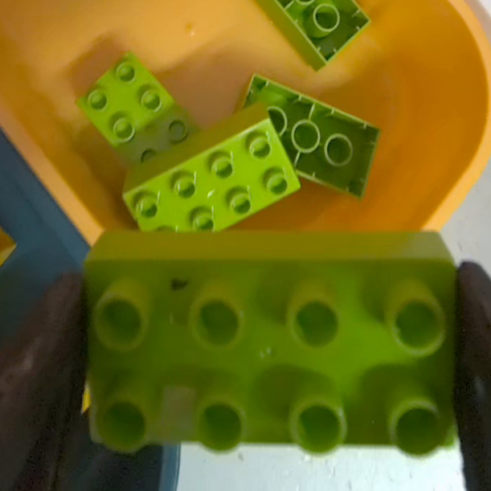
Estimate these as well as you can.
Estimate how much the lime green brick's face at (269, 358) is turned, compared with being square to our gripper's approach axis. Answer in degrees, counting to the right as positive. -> -5
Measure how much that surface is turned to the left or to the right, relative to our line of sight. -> 3 degrees left.
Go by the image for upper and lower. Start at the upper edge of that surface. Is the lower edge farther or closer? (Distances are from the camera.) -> Farther.
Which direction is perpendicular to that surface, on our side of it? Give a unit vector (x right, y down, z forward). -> [-0.08, 0.39, -0.92]
